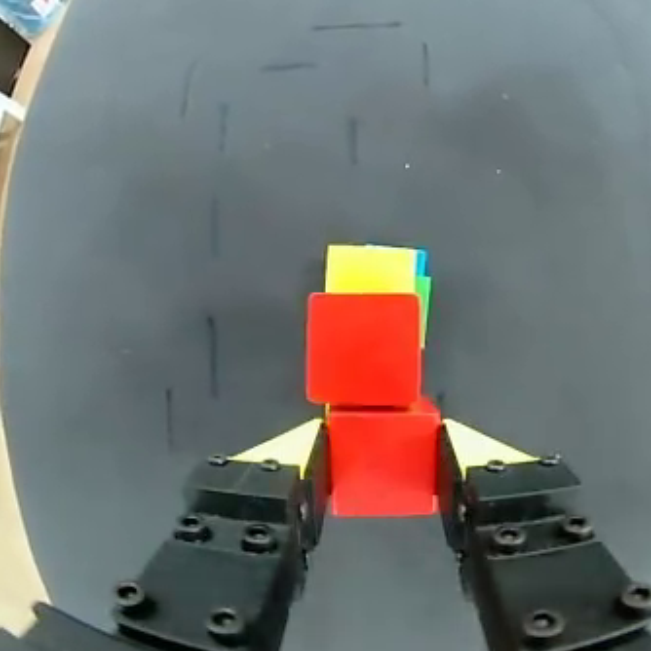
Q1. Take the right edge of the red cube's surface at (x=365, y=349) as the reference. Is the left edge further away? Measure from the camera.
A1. Yes

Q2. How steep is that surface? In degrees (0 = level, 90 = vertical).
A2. 9 degrees

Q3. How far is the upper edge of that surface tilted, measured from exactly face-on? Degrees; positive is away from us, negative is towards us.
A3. -4

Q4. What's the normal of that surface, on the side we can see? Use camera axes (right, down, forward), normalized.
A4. (-0.30, 0.01, -0.96)

